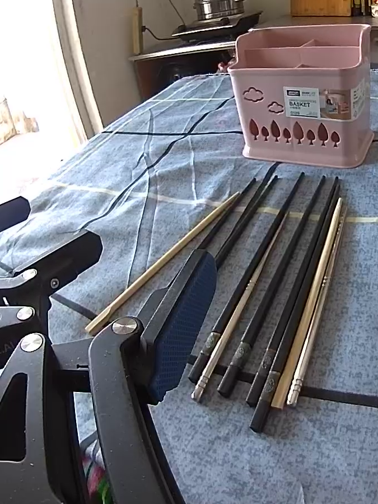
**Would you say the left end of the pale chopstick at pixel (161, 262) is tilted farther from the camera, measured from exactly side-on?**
no

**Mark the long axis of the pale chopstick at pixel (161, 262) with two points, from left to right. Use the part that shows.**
(86, 332) and (239, 192)

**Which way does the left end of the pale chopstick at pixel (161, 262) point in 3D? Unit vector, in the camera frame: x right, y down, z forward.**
(-0.67, 0.63, -0.39)

